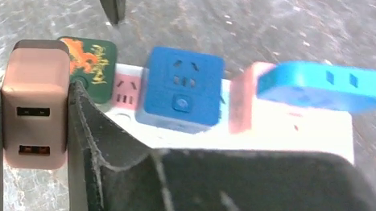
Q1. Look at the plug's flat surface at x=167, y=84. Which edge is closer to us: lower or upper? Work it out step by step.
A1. Normal (right, down, forward): (0.23, -0.18, -0.96)
Result: lower

